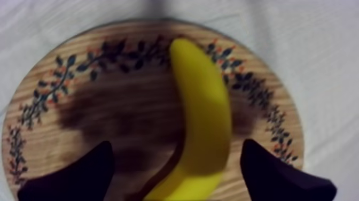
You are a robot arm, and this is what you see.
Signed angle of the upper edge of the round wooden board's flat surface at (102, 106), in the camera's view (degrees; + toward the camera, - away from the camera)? 23
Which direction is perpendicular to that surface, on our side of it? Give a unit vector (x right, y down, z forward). (0.16, 0.36, -0.92)
